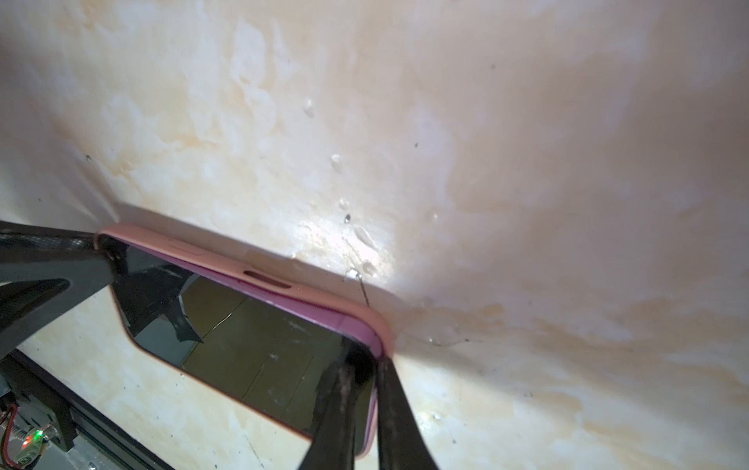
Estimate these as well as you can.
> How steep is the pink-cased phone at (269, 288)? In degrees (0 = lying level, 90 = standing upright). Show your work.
Ends: right (396, 337); left (103, 225)
Axis, left to right (right, down, forward): x=0.95, y=0.26, z=-0.18
Up: x=-0.29, y=0.38, z=-0.88
Result: 1°.
